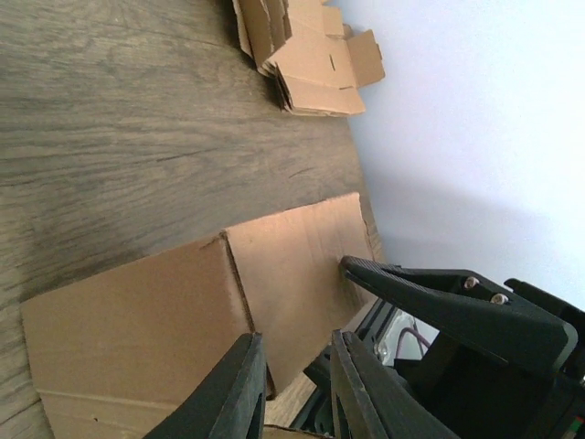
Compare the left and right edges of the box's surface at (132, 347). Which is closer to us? right
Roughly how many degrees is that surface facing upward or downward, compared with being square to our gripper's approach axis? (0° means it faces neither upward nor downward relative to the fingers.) up by 21°
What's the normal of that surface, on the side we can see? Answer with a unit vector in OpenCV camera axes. [-0.58, 0.06, -0.81]
